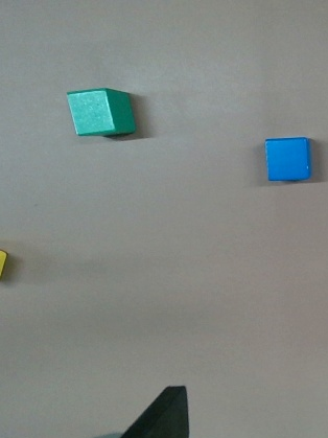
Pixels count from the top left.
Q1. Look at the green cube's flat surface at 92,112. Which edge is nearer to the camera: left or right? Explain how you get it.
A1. Normal (right, down, forward): x=-0.38, y=0.22, z=-0.90
Result: Right.

